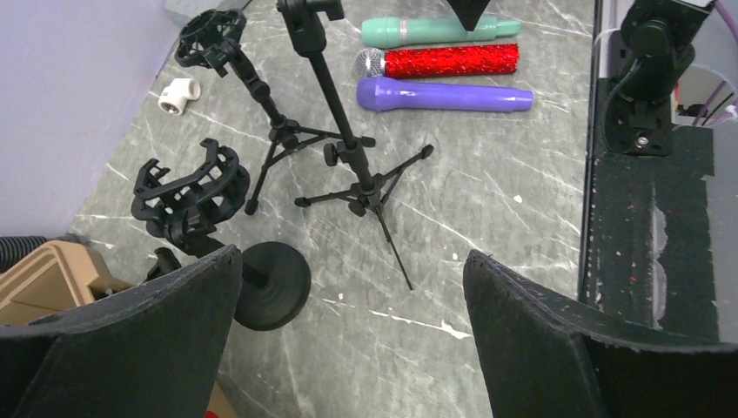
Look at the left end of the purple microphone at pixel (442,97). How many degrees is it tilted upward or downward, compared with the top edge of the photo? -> Up by 2°.
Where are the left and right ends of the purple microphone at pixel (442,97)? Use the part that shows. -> (357,93) and (533,101)
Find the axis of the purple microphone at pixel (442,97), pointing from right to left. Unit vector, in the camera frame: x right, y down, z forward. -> x=-0.98, y=-0.09, z=0.16
